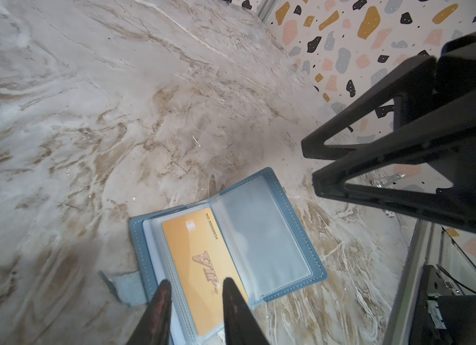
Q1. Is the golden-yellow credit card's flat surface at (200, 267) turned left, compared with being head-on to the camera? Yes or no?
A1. no

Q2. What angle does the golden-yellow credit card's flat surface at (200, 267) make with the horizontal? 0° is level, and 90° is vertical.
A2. 0°

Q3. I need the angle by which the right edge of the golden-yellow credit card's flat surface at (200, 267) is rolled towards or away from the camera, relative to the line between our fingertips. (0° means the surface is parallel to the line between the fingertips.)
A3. 24° away from the camera

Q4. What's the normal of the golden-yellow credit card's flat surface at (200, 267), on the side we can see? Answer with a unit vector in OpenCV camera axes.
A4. x=0.57, y=-0.49, z=-0.66

